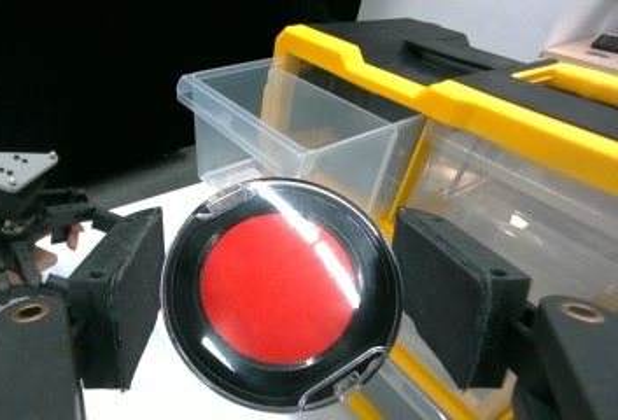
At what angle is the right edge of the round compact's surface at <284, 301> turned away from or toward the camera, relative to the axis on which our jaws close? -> Toward by 6°.
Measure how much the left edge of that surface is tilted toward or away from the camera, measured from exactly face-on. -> 0°.
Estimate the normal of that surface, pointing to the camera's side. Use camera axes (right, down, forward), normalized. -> [0.06, -0.34, -0.94]
